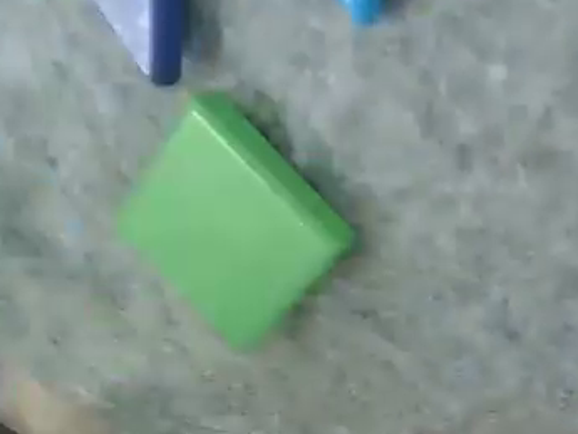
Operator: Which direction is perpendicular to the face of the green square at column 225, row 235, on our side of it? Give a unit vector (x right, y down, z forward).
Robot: [-0.48, 0.31, -0.82]
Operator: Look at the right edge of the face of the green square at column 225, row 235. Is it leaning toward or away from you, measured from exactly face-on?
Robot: Toward me.
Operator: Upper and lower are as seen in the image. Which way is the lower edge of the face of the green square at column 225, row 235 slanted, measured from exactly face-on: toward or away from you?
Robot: Away from me.
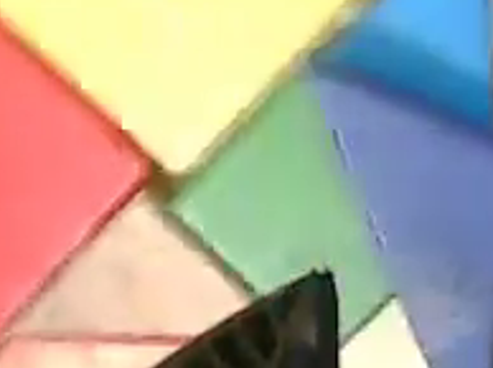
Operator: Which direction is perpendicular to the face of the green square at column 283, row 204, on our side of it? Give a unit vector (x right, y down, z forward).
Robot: [-0.27, 0.26, -0.93]
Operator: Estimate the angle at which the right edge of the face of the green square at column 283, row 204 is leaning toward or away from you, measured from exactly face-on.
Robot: Toward me by 14°.
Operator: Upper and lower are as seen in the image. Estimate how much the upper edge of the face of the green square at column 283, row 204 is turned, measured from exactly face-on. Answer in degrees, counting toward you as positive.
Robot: 17
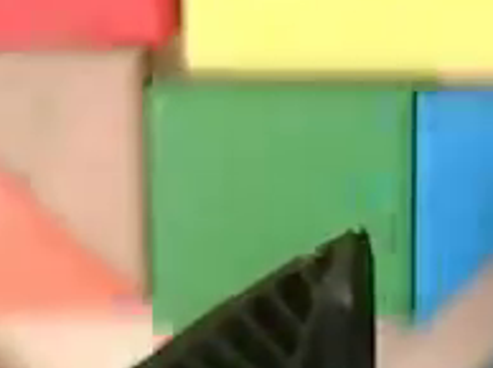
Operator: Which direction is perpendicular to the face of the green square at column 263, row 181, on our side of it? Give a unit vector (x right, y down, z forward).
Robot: [-0.06, 0.25, -0.97]
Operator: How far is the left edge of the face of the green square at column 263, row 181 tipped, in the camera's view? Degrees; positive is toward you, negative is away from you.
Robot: -3
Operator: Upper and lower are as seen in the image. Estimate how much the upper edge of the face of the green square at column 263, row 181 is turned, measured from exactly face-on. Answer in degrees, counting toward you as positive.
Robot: 15
